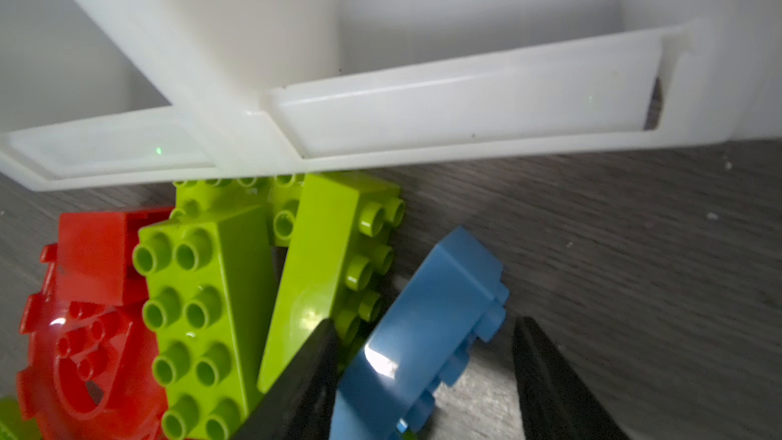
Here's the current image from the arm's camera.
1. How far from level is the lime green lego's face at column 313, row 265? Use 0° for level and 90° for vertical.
2°
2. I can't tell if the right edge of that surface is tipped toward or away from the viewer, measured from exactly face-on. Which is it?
Toward
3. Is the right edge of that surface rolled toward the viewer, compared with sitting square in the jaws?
Yep
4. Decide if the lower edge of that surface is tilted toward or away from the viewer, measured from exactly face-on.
Away
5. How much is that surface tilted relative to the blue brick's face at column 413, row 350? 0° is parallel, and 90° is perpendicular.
0°
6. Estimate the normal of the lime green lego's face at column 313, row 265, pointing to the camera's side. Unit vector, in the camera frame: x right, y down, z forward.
x=-0.38, y=0.14, z=-0.91
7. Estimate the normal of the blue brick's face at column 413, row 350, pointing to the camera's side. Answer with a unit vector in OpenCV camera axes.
x=-0.38, y=0.14, z=-0.91
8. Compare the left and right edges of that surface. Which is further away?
Left
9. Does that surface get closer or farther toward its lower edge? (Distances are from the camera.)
Farther
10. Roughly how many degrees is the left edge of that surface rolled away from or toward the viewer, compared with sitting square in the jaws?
Away by 17°
